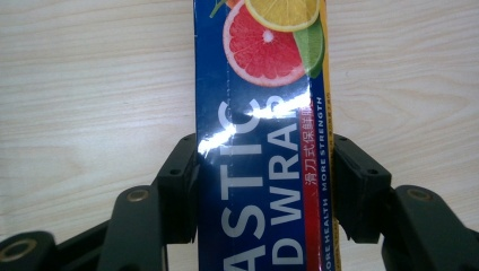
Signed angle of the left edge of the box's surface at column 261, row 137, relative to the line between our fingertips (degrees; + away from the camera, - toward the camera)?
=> 1
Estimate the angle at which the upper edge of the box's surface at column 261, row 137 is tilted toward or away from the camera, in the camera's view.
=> Away from the camera by 5 degrees
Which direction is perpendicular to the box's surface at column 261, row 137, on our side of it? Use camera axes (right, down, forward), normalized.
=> x=-0.02, y=-0.10, z=-0.99
